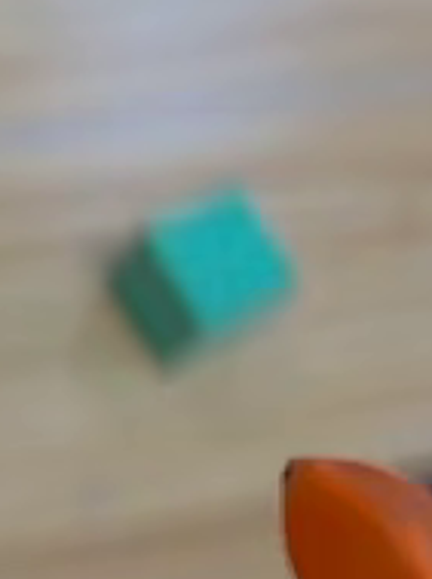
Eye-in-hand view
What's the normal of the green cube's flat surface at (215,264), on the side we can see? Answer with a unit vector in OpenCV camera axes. [0.35, -0.41, -0.84]
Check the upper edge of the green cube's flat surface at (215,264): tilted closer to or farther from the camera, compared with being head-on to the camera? farther
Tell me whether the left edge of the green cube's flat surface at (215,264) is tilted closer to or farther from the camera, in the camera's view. closer
